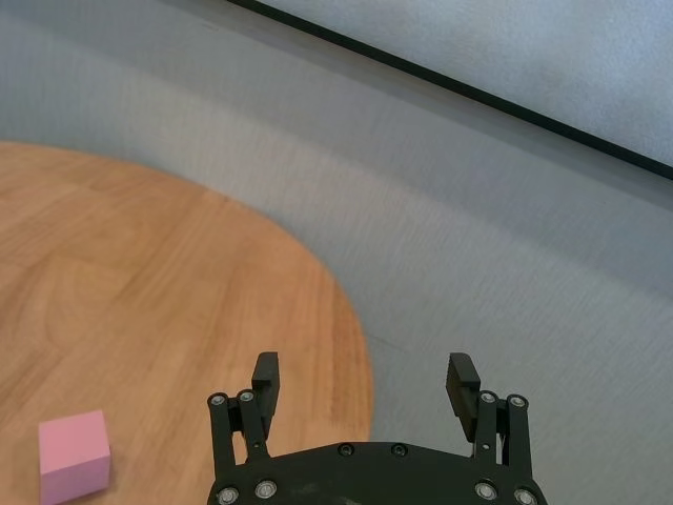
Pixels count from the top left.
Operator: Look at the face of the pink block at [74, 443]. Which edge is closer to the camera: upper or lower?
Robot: the lower edge
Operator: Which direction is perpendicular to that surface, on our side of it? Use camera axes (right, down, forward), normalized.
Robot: (0.32, -0.84, -0.44)
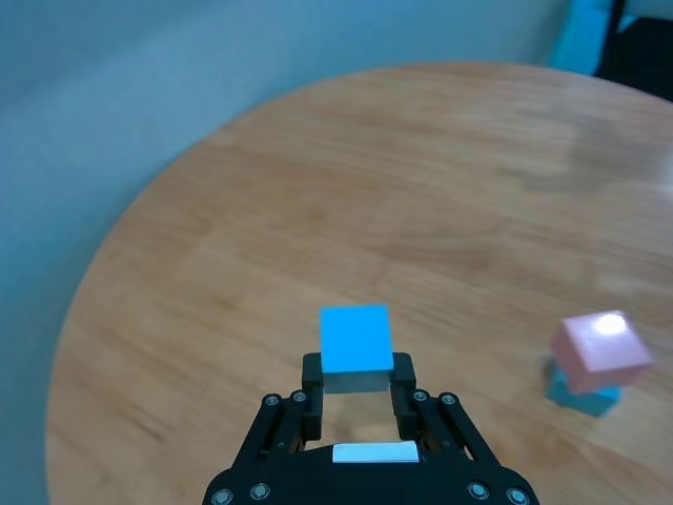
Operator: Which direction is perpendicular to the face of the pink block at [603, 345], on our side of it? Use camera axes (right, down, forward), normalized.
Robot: (-0.16, -0.61, -0.77)
